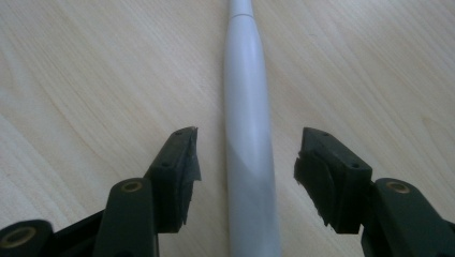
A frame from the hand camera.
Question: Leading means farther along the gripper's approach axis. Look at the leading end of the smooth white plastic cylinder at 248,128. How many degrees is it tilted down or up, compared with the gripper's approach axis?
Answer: 60 deg up.

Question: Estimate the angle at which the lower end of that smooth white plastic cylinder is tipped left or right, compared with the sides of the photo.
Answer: 3 deg right.

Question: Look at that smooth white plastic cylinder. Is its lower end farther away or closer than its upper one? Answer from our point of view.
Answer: Closer.

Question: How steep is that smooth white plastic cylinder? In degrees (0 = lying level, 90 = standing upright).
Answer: 1 deg.

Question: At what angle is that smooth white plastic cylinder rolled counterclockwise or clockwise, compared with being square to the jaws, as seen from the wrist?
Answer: 2 deg counterclockwise.

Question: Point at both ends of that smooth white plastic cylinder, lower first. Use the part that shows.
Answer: 253,256 and 242,0

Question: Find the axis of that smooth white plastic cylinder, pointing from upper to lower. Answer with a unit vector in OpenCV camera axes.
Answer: (0.03, 0.98, -0.21)

